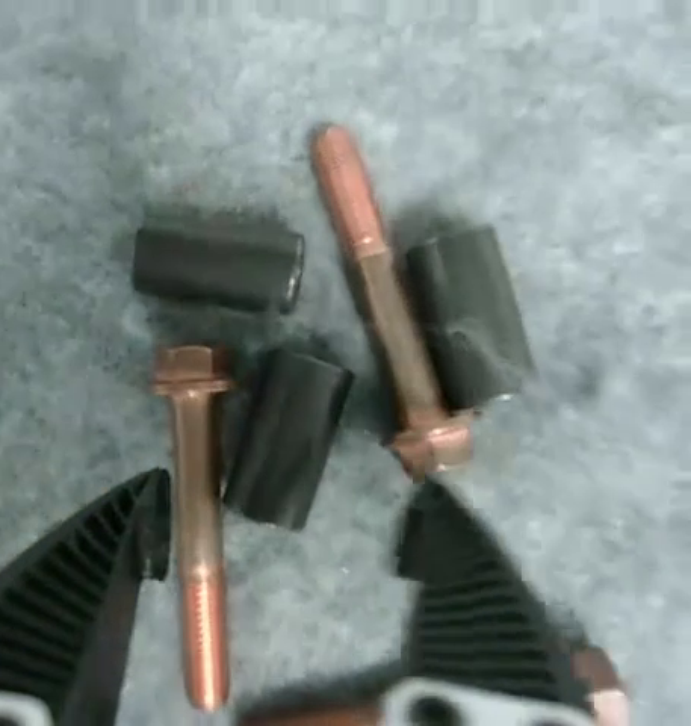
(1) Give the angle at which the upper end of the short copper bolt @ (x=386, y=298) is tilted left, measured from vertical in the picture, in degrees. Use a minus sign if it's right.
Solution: 19
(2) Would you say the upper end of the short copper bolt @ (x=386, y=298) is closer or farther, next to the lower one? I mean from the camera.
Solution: farther
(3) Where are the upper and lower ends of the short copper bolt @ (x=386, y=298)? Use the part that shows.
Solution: (x=327, y=127) and (x=446, y=468)
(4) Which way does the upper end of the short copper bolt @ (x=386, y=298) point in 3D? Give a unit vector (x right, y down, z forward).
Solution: [-0.30, -0.94, 0.18]
